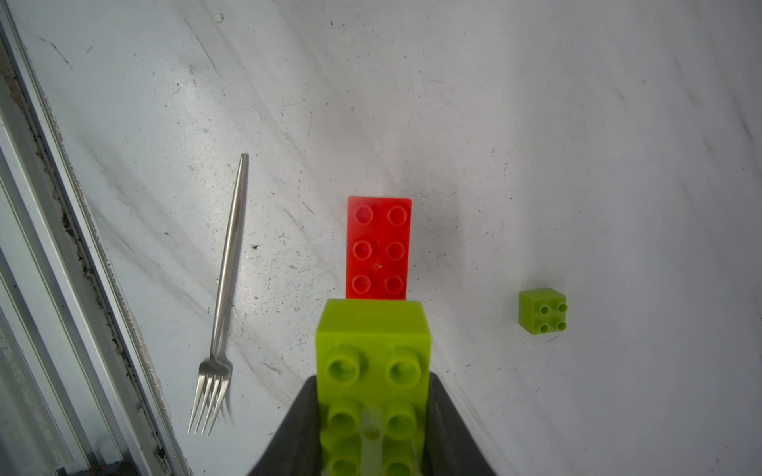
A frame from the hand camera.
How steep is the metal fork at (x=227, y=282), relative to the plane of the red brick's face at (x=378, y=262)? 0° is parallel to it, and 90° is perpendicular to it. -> 2 degrees.
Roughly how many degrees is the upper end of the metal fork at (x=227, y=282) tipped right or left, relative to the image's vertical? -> Right by 8 degrees.
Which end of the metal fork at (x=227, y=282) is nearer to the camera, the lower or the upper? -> Upper.
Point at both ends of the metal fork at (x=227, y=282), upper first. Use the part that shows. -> (x=245, y=153) and (x=205, y=435)
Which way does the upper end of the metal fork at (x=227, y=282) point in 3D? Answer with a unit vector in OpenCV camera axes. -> (0.23, -0.96, -0.14)
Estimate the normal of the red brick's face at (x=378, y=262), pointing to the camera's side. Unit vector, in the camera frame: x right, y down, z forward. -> (0.11, 0.14, -0.98)
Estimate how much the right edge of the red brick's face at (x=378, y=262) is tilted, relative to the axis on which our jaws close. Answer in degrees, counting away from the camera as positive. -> 5
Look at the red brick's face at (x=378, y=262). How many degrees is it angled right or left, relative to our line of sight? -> Right by 6 degrees.
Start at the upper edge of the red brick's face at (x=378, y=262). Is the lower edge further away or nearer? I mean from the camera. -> Further away.
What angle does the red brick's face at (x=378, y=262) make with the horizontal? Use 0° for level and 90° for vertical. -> 3 degrees.
